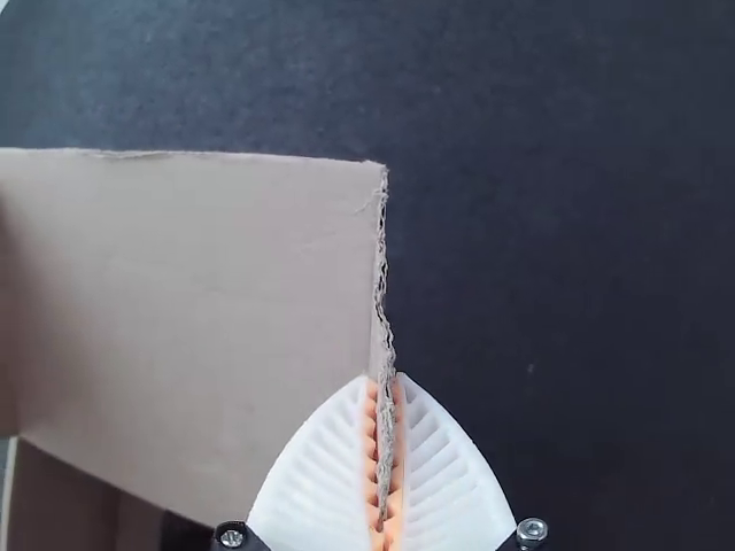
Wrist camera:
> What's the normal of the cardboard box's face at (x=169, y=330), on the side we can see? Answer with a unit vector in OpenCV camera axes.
x=-0.33, y=0.14, z=-0.93
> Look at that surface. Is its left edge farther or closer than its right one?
Farther
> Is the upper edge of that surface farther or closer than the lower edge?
Closer
